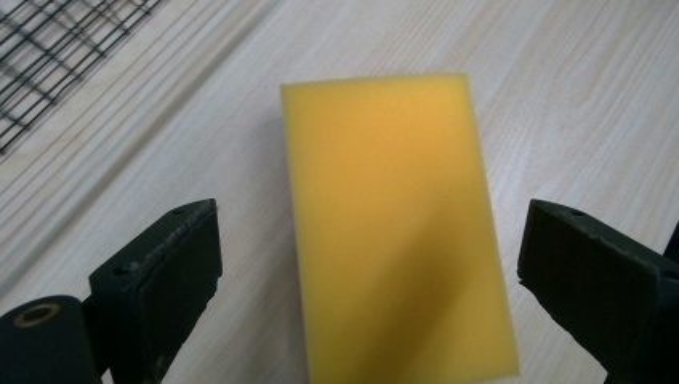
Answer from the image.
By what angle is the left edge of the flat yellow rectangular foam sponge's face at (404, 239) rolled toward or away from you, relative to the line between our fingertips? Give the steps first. Normal (right, down, forward): (0.11, -0.16, -0.98)
Line between the fingertips: (1.00, 0.00, 0.00)
Result: 6 degrees toward me
